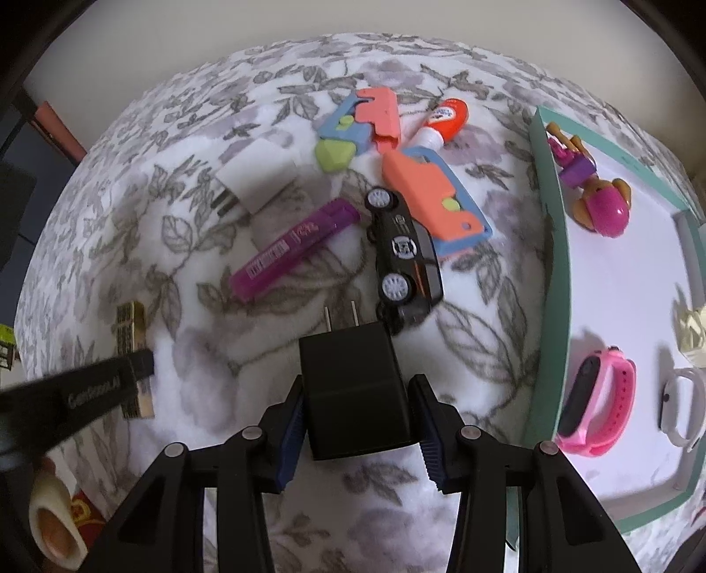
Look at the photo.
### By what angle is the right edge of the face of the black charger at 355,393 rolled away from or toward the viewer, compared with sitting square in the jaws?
7 deg toward

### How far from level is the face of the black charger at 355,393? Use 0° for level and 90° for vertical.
10 deg

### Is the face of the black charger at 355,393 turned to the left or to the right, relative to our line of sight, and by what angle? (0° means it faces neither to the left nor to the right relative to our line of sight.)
7 deg left

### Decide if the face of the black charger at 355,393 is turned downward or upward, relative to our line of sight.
up

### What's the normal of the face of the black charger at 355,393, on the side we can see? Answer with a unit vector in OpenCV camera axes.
(-0.13, -0.51, -0.85)

